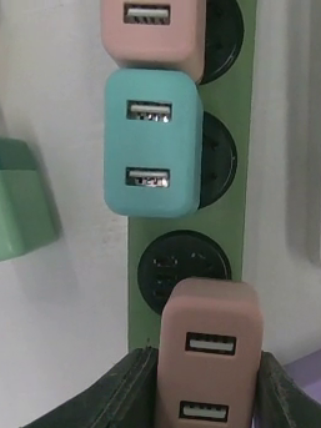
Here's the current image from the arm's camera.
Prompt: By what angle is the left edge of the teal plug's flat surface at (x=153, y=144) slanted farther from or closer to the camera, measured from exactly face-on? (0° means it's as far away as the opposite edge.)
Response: 7° farther

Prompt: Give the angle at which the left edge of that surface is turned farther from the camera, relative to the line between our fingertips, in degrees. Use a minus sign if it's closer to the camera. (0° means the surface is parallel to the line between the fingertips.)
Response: -1

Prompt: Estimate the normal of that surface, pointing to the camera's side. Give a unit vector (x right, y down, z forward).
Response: x=-0.11, y=0.04, z=-0.99

